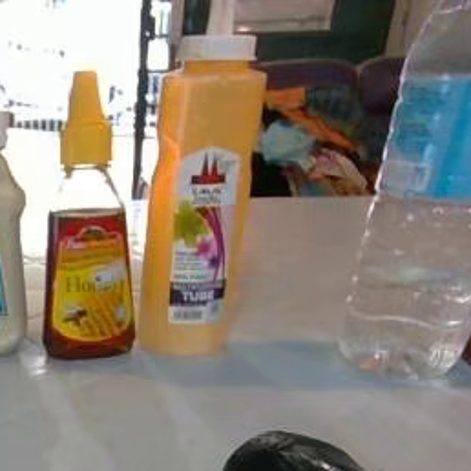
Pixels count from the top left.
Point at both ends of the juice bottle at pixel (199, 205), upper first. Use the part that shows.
(219, 36) and (182, 354)
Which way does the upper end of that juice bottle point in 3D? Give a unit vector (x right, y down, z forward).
[0.09, -0.98, -0.16]
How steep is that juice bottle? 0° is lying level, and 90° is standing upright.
86 degrees
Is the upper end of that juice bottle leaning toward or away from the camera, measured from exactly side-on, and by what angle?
toward by 8 degrees
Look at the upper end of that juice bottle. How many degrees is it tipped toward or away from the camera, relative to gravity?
away by 4 degrees
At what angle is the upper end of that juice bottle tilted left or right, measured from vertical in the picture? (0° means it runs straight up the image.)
right by 7 degrees
